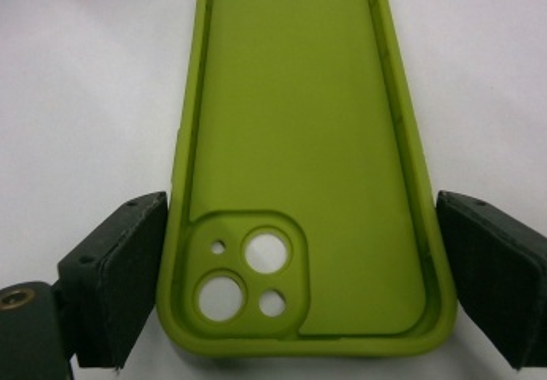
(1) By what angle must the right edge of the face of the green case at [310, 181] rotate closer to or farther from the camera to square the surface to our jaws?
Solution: 0°.
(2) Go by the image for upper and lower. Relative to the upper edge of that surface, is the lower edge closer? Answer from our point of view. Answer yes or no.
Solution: Yes.
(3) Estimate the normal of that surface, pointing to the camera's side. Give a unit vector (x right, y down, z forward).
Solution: [0.02, -0.43, -0.90]
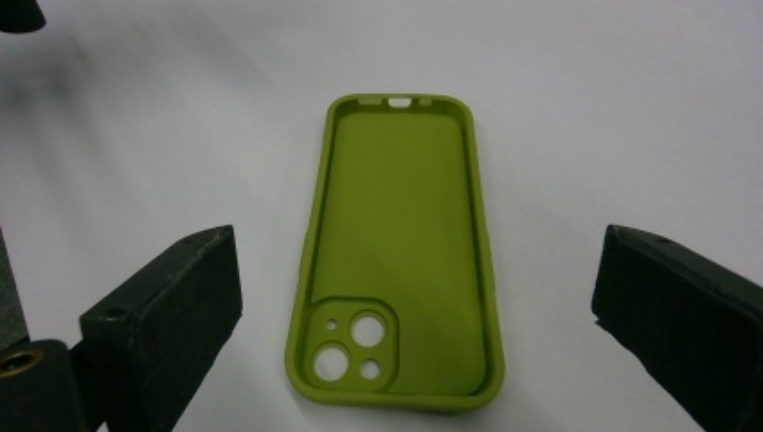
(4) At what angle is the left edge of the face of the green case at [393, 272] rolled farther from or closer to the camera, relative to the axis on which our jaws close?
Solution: 0°.
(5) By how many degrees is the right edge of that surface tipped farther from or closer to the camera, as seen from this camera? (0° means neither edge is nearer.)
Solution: 2° farther.
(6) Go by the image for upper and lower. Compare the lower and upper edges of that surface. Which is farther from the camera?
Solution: Upper.
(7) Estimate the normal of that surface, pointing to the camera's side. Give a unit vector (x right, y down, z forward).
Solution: [0.01, -0.56, -0.83]
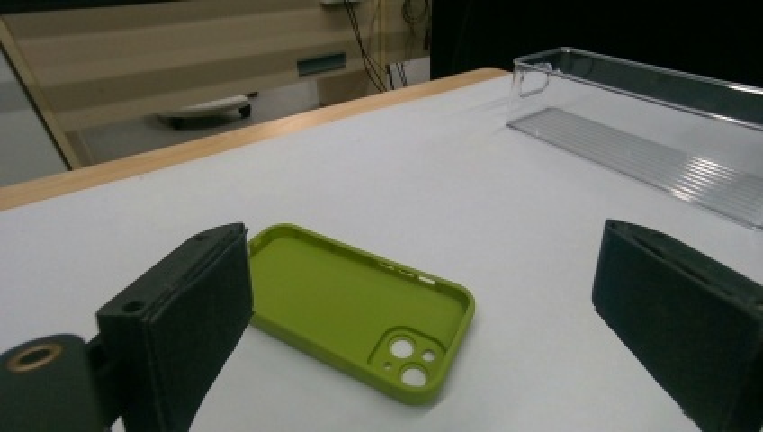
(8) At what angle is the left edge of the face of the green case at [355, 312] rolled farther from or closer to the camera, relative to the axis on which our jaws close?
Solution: 0°.
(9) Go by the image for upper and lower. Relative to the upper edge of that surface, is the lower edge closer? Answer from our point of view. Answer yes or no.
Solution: Yes.
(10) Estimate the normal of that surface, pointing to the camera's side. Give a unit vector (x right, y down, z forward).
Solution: [0.00, -0.81, -0.59]
